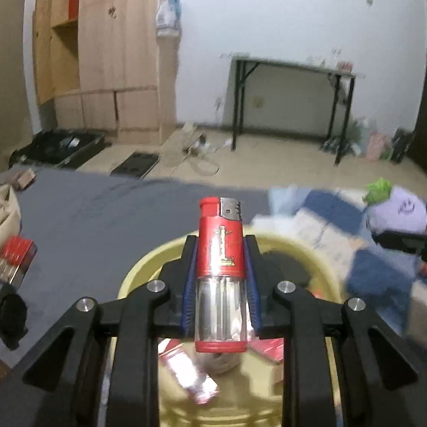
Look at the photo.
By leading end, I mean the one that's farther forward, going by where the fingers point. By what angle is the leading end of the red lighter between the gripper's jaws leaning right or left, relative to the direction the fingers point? Left by 1°.
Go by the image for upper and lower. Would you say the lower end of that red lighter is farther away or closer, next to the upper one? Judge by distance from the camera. Closer.
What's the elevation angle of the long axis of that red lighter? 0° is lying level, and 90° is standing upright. 17°.
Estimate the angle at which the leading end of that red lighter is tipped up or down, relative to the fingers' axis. Up by 36°.
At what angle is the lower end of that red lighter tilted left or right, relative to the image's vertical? Right by 1°.
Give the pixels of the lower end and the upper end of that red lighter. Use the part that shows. [222, 352] and [219, 197]
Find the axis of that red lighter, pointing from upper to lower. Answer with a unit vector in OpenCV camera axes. x=0.00, y=0.85, z=-0.52
